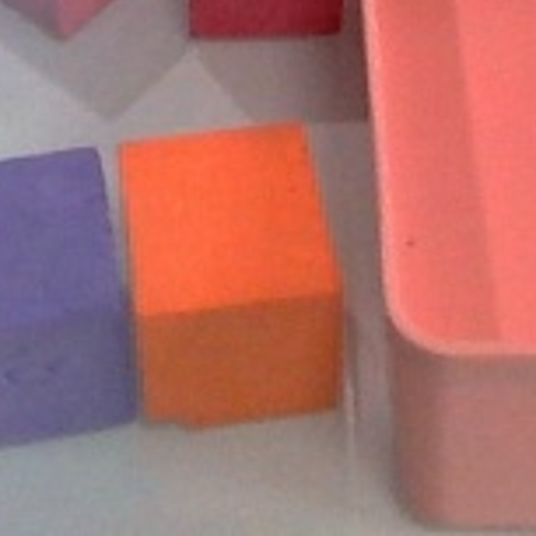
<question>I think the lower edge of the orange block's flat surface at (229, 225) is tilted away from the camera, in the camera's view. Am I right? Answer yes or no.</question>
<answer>No.</answer>
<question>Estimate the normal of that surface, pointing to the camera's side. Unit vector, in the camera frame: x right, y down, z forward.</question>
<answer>(0.01, -0.56, -0.83)</answer>
